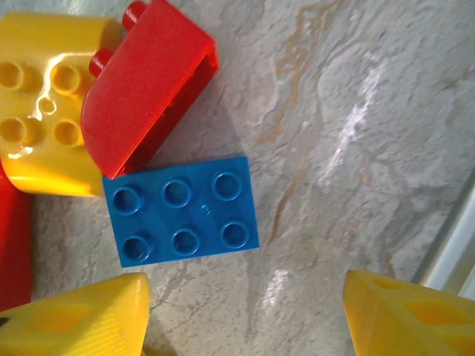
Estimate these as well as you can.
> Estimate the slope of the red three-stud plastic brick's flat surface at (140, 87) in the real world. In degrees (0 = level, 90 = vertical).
5°.
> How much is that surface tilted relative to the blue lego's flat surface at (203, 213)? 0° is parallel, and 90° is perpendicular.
8°.
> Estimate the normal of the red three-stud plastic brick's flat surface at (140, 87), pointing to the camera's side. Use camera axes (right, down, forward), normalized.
[-0.05, 0.11, -0.99]
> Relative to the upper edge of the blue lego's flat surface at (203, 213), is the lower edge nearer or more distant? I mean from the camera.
More distant.
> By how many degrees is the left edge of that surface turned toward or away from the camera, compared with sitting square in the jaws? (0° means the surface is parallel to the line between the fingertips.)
6° toward.
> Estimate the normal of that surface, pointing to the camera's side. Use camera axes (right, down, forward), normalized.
[0.08, 0.16, -0.98]
